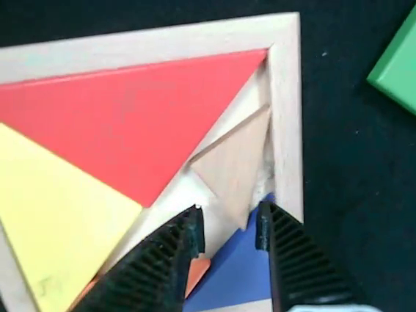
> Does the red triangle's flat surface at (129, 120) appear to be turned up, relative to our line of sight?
Nope
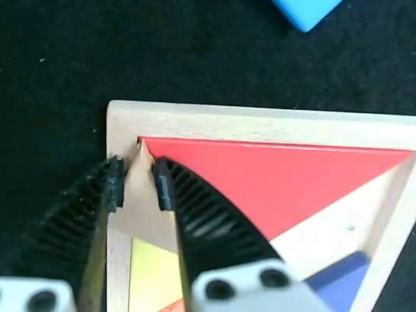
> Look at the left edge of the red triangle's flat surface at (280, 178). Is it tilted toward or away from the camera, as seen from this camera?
Toward
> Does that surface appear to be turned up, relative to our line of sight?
Nope
